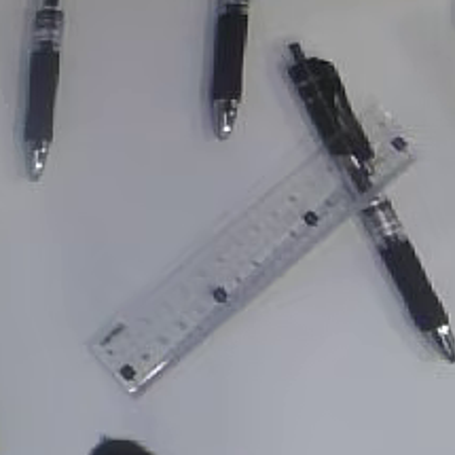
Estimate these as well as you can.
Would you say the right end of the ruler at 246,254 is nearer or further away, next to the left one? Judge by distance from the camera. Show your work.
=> Ends: right 395,121; left 112,374
Axis, left to right (right, down, forward): (0.65, -0.62, 0.43)
Result: further away
